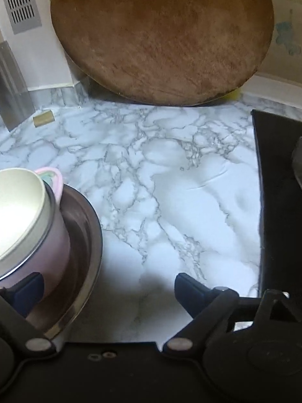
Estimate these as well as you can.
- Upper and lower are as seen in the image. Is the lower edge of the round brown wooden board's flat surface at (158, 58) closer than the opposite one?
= No
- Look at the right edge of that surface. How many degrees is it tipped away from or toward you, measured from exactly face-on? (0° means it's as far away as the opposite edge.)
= Toward me by 6 degrees
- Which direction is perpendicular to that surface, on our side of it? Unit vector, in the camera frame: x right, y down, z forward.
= [-0.17, 0.77, -0.62]
